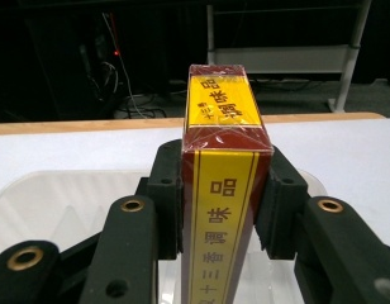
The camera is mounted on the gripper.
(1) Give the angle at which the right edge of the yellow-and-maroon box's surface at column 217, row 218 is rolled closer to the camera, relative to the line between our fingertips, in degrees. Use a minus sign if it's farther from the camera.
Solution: 1
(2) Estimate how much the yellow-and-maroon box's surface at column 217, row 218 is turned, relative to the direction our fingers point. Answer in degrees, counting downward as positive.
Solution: 16
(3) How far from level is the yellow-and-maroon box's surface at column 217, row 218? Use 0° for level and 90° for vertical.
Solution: 86°
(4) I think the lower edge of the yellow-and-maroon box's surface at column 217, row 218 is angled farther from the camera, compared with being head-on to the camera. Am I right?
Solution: Yes
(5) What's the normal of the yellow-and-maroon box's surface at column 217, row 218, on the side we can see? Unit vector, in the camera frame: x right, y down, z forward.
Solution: x=0.01, y=0.55, z=-0.84
